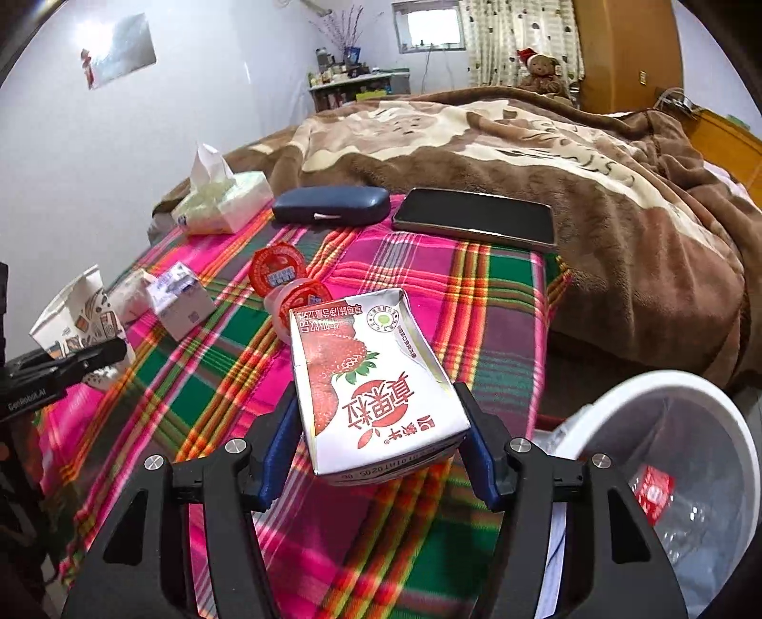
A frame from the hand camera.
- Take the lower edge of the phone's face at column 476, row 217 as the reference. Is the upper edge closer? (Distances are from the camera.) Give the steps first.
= Normal (right, down, forward): x=-0.17, y=-0.62, z=-0.76
Result: no
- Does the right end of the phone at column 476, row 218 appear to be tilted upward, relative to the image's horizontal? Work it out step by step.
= Ends: right column 558, row 236; left column 393, row 206
Result: no
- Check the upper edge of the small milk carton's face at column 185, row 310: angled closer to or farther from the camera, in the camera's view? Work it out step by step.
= Normal (right, down, forward): x=0.75, y=0.36, z=-0.55
Result: closer
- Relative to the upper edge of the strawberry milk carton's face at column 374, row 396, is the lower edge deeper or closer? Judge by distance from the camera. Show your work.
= Normal (right, down, forward): x=-0.01, y=-0.70, z=-0.71
Result: closer
